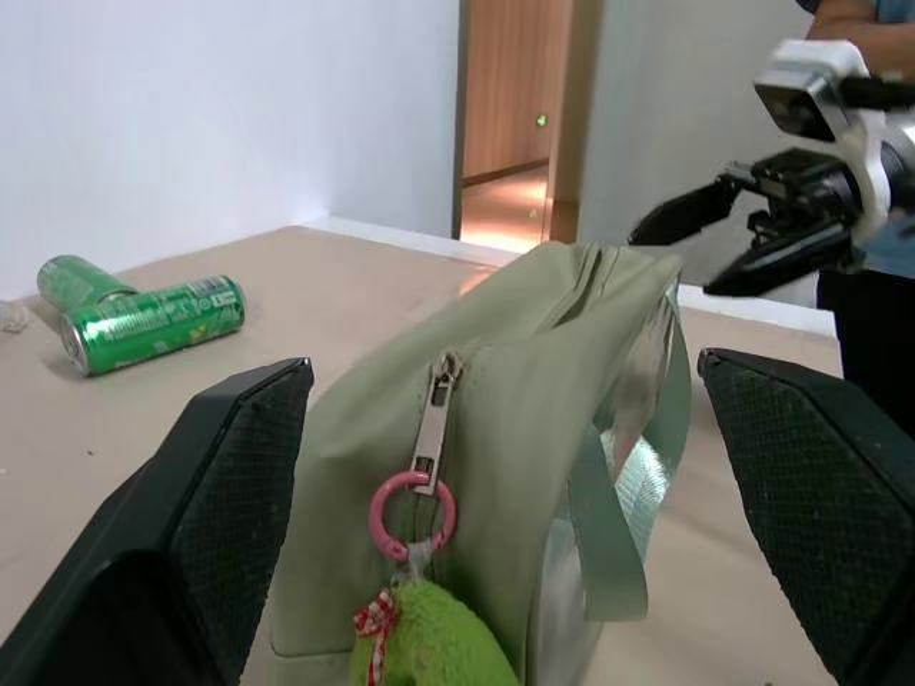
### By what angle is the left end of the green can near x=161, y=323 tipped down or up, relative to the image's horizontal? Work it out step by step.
Ends: left x=65, y=349; right x=245, y=299
Result: Down by 15 degrees

